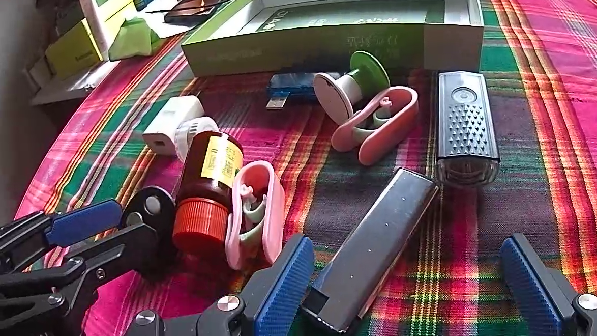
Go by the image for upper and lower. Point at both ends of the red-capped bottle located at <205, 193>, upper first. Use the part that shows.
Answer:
<219, 131> and <196, 256>
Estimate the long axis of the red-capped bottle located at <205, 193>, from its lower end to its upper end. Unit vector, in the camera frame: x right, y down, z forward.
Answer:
x=0.04, y=-0.83, z=0.56
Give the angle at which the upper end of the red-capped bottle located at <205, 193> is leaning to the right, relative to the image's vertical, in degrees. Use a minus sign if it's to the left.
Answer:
11
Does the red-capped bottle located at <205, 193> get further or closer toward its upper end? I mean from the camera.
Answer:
Further
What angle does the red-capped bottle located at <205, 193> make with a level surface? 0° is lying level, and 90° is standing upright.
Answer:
6 degrees
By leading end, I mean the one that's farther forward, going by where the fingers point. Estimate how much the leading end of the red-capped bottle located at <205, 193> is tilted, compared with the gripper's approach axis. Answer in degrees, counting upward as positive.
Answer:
40
